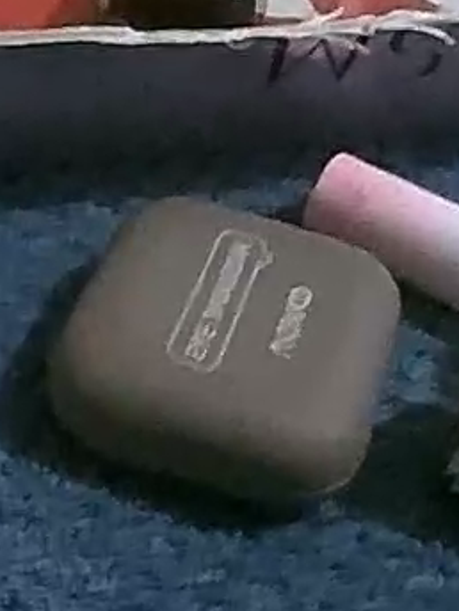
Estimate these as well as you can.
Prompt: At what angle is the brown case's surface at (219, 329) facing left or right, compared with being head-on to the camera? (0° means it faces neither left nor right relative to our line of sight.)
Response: right by 12 deg

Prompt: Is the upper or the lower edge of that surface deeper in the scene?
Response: upper

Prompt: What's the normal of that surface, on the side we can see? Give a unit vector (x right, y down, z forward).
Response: x=0.17, y=-0.66, z=-0.73

